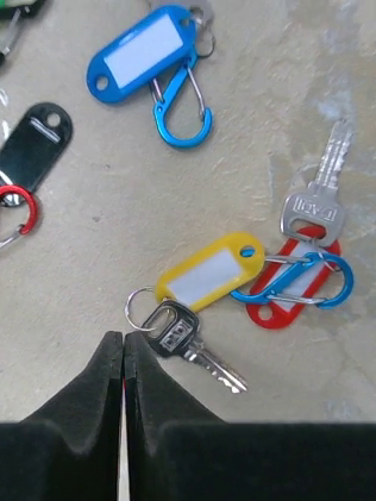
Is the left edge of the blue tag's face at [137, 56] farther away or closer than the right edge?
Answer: Farther away
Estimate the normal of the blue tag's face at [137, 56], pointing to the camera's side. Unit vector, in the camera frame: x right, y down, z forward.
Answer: [-0.18, 0.04, -0.98]
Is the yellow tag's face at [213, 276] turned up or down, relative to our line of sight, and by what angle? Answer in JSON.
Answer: {"direction": "down", "degrees": 11}
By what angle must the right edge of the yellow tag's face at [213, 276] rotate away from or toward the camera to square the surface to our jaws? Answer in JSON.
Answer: {"turn": "away", "degrees": 15}
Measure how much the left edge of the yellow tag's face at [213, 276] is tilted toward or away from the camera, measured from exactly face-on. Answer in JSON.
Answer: {"direction": "away", "degrees": 5}
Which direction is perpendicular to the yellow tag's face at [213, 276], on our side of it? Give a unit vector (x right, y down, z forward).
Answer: [-0.14, 0.14, -0.98]
